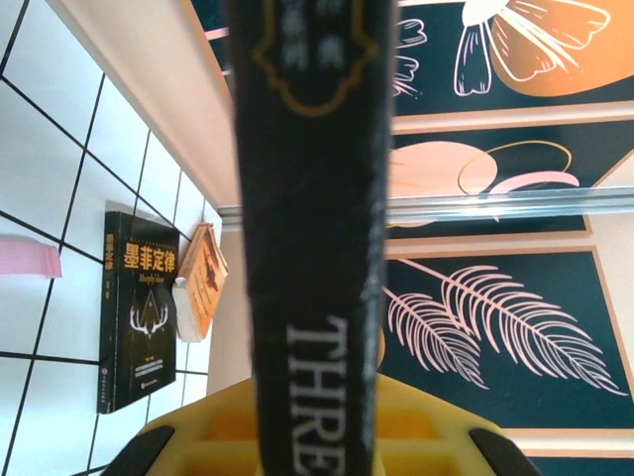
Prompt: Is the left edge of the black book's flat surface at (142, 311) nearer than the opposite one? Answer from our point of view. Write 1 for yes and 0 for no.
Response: 1

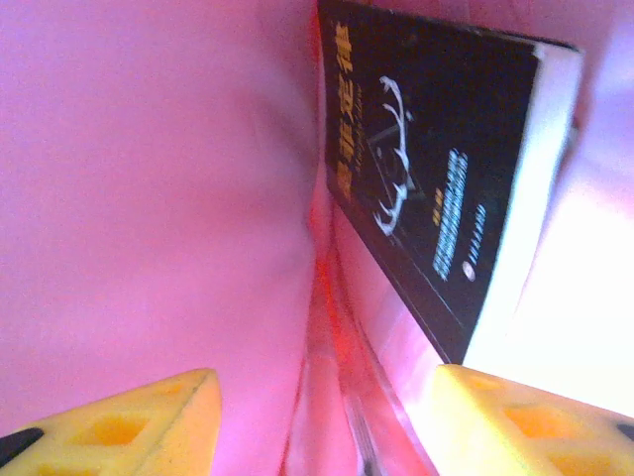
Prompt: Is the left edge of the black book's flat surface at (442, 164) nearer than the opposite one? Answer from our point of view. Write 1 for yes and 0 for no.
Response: 0

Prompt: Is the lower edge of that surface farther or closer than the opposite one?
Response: Farther

